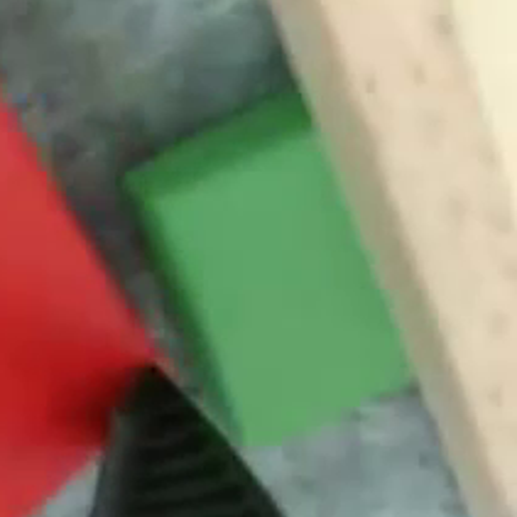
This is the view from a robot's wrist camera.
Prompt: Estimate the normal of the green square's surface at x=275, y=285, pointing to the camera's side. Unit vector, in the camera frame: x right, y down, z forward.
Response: [0.40, 0.45, -0.80]

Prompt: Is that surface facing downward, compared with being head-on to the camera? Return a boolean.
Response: true

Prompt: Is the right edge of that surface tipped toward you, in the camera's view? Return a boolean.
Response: false

